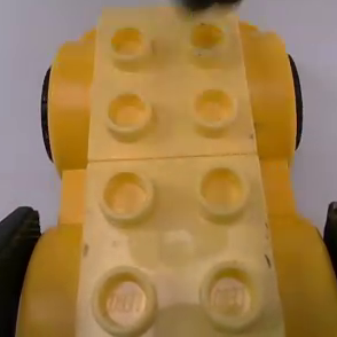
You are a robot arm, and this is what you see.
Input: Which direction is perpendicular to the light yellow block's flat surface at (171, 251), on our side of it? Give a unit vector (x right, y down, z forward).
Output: (-0.04, -0.32, -0.95)
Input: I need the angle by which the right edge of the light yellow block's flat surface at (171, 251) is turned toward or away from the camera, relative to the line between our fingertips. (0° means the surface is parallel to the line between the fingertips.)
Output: 0°
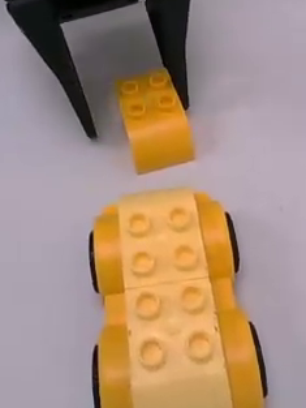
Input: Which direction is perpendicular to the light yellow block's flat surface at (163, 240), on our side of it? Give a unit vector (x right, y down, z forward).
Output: (-0.09, -0.49, -0.87)
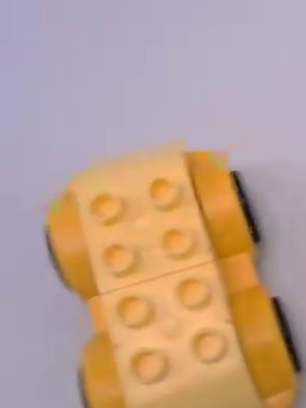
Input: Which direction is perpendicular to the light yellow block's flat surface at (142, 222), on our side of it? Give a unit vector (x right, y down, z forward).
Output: (-0.26, -0.36, -0.90)
